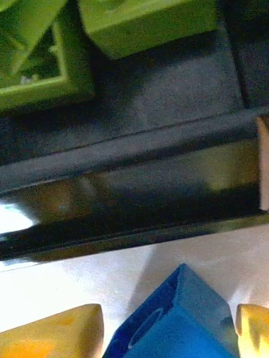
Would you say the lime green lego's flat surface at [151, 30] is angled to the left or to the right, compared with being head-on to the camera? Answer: Right.
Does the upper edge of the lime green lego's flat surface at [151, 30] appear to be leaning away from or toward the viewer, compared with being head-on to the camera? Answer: Toward.
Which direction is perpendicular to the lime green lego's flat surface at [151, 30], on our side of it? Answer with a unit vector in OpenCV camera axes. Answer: (0.19, 0.98, -0.11)
